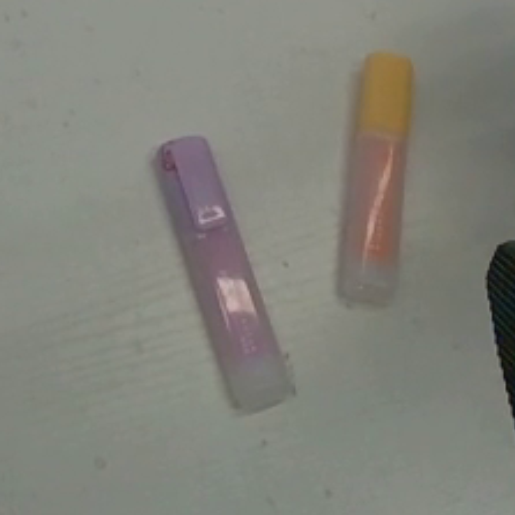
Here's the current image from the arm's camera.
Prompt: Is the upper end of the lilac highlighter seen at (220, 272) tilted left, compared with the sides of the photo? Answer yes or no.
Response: Yes.

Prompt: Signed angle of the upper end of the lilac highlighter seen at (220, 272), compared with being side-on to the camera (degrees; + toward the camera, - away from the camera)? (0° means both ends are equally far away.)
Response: -7

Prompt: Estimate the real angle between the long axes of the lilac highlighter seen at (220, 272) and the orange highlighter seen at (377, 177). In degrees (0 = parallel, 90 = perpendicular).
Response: 27°.

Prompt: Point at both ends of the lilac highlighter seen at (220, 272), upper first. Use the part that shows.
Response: (175, 140) and (266, 408)

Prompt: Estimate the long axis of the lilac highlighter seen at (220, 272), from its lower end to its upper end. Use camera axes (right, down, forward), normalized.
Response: (-0.33, -0.94, 0.12)

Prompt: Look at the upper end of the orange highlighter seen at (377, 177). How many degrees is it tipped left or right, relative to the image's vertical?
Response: 5° right.

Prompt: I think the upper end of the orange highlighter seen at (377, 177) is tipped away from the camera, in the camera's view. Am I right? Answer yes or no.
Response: Yes.

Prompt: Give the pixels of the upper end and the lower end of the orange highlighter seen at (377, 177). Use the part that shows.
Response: (388, 52) and (366, 303)

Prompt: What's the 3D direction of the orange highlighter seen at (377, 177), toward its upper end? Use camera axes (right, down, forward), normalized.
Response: (0.13, -0.96, 0.23)

